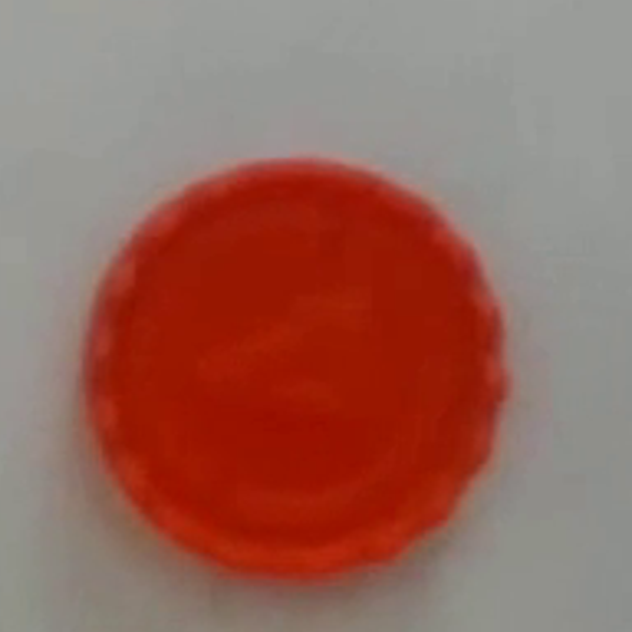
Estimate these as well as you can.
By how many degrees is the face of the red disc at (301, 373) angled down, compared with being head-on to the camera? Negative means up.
5

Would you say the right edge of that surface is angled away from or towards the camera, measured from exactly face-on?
Away from the camera

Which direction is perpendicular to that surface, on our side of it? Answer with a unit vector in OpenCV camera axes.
(0.21, 0.07, -0.98)

